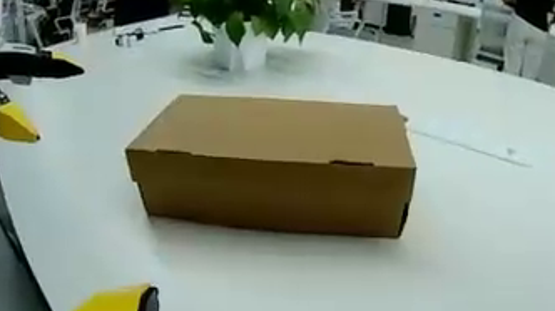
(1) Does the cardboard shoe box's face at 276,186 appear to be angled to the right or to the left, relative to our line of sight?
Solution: left
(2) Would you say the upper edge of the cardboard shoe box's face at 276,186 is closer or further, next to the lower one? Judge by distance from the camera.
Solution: closer
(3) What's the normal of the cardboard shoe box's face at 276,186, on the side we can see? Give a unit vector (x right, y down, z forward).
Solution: x=-0.18, y=0.53, z=-0.83
